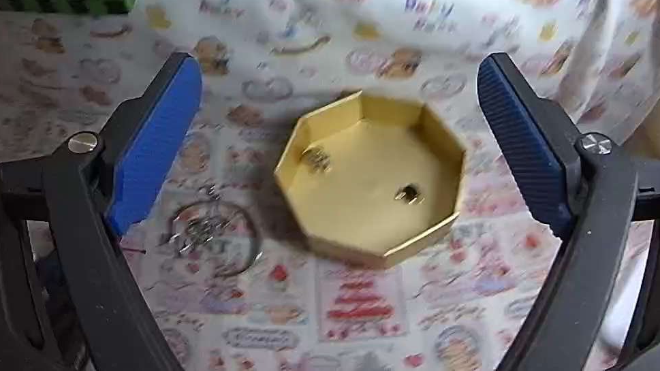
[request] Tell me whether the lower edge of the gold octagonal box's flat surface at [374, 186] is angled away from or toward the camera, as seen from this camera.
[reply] toward the camera
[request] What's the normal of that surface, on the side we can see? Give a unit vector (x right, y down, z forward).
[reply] (-0.06, -0.42, -0.91)
